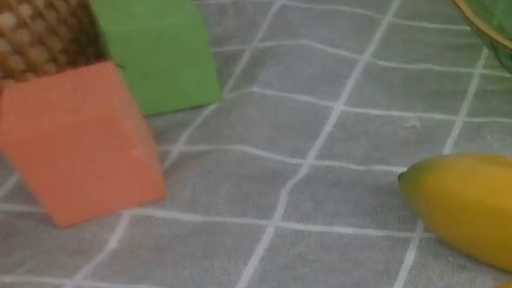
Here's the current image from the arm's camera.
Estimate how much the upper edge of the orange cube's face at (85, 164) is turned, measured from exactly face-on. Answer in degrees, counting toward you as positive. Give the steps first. Normal (right, down, forward): (0.29, 0.53, -0.80)
Result: 34
